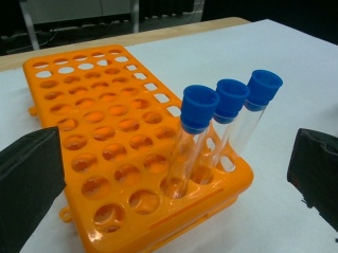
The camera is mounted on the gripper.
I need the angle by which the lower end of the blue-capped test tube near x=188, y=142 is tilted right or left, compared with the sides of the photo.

15° left

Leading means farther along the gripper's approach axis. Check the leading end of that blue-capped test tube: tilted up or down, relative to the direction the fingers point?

Down

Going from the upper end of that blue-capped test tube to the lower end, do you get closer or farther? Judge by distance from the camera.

Farther

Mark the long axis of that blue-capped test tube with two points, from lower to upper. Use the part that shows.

x=173, y=198 and x=204, y=86

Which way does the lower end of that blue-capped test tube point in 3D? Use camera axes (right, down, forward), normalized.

[-0.12, 0.69, 0.71]

